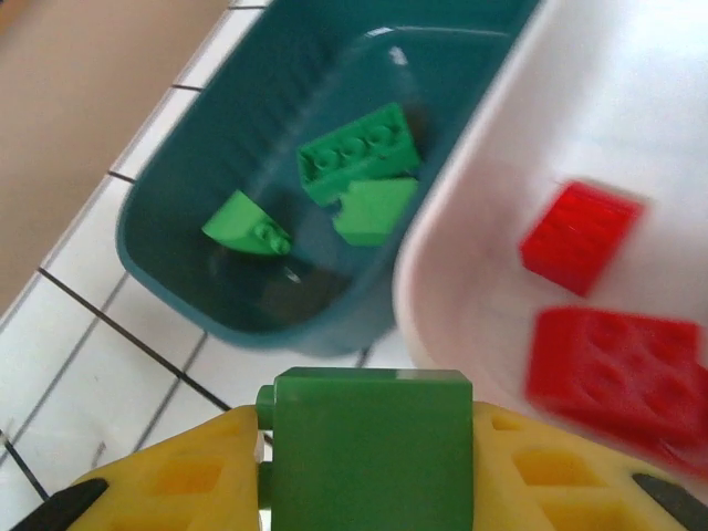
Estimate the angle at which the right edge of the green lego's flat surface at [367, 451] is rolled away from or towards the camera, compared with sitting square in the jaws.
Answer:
6° towards
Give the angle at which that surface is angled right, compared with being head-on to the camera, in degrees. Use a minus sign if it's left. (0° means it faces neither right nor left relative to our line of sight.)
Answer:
-6
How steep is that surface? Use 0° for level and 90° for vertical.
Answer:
24°
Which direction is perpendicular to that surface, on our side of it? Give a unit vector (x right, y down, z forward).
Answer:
(-0.12, -0.14, -0.98)
